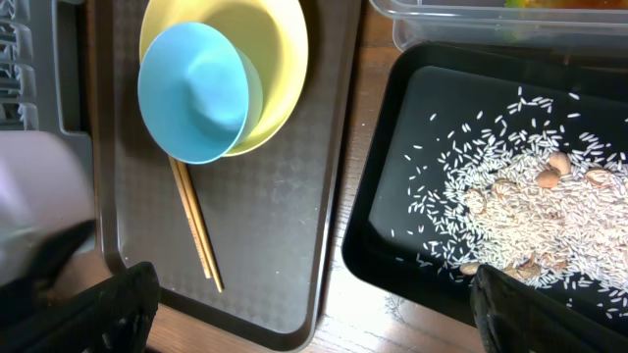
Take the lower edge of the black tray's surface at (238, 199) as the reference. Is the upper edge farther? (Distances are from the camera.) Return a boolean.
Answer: False
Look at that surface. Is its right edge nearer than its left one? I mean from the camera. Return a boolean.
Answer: True
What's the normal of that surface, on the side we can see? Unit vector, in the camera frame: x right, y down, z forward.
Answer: x=-0.35, y=0.19, z=-0.92
